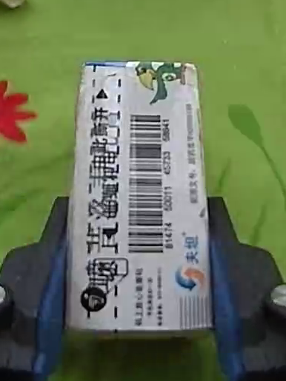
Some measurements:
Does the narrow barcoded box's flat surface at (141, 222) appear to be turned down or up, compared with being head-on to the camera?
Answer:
Up.
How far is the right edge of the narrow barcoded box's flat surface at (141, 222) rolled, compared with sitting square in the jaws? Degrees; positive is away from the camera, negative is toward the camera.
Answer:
-1
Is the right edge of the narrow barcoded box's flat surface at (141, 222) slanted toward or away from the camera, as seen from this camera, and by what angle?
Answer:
0 degrees.
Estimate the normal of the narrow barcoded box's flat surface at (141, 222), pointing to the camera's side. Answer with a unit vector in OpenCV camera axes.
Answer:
x=0.00, y=-0.33, z=-0.94
